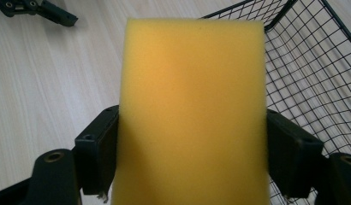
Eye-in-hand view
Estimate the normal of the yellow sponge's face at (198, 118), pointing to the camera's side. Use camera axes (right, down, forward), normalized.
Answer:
[0.03, -0.09, -1.00]
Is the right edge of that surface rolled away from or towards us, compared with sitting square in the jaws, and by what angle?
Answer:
towards by 1°
